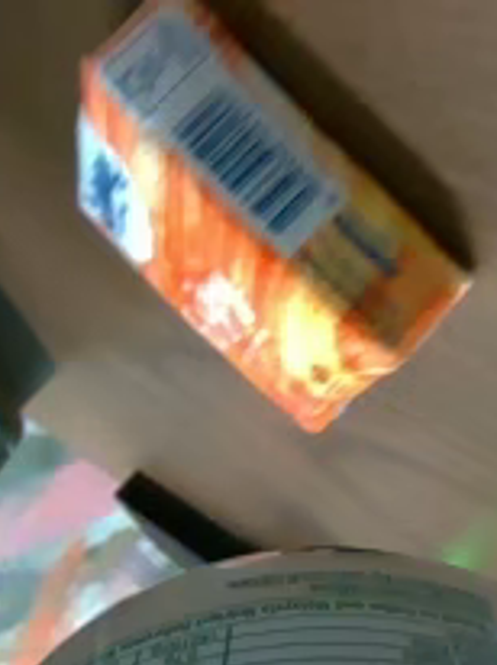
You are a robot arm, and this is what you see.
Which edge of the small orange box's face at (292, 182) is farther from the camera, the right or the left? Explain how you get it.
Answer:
Normal (right, down, forward): [0.11, -0.23, -0.97]
Result: right
